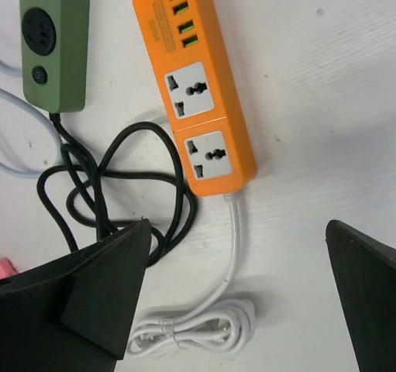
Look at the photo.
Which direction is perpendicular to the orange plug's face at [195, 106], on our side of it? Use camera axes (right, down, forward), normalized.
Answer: [-0.48, 0.33, -0.82]
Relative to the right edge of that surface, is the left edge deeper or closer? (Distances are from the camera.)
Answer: Deeper.
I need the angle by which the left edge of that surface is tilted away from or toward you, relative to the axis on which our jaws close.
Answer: Away from me by 21 degrees.
